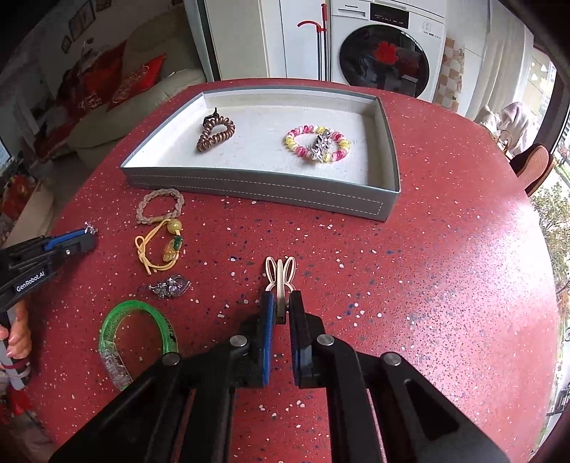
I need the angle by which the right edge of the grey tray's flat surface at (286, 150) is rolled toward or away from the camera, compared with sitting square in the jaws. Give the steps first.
Normal (right, down, forward): (-0.06, -0.56, -0.83)
Line between the fingertips: (1.00, 0.00, 0.03)
Result: 5° toward the camera

